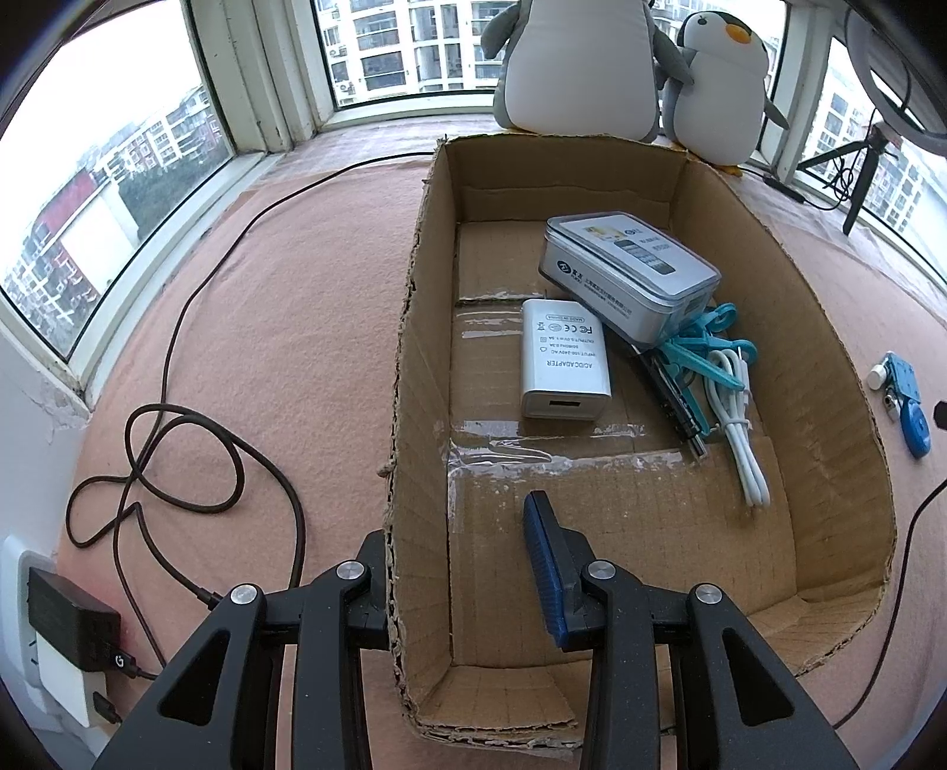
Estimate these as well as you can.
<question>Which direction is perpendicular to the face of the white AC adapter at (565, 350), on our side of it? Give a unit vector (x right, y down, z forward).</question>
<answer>(-0.02, -0.51, -0.86)</answer>
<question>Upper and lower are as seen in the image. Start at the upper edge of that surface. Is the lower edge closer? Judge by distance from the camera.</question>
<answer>Yes</answer>
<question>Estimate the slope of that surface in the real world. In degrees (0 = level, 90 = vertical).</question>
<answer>3°</answer>
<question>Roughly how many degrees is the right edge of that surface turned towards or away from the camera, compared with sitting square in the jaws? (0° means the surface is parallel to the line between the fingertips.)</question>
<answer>Towards by 2°</answer>
